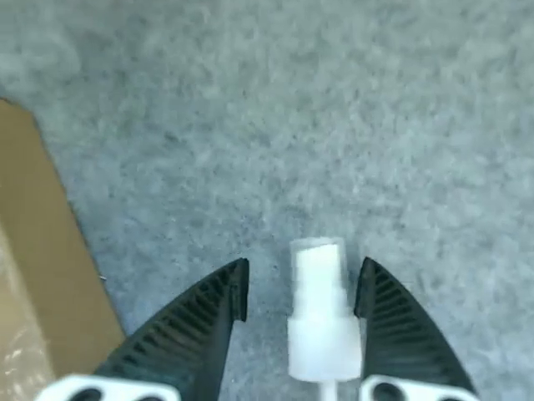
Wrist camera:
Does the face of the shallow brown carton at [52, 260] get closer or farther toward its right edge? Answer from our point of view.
farther

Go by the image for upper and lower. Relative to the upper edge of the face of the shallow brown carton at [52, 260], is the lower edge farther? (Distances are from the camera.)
no

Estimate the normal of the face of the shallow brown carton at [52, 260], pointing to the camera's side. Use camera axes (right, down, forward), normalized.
[0.86, -0.51, -0.07]

